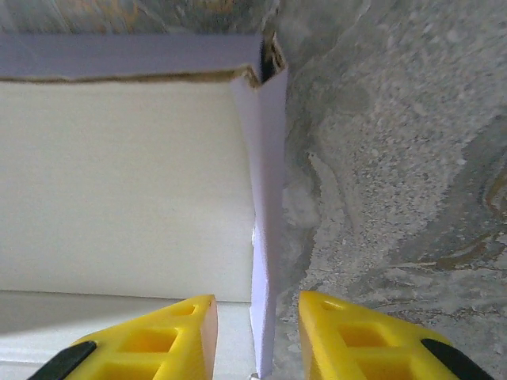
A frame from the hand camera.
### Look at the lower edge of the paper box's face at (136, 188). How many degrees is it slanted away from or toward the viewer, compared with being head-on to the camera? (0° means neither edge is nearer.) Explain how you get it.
Normal (right, down, forward): (-0.06, 0.60, -0.80)
Result: away from the viewer by 39°

